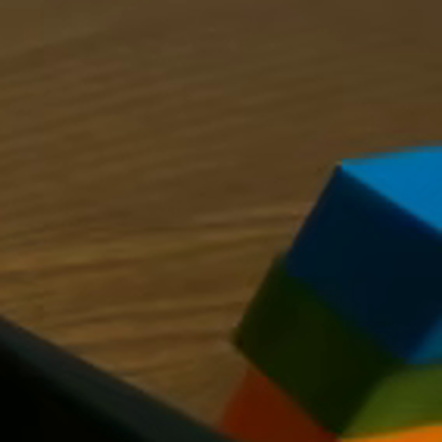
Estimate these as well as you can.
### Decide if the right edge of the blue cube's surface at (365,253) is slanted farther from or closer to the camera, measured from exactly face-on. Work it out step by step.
Normal (right, down, forward): [-0.65, 0.10, -0.75]
Result: closer to the camera

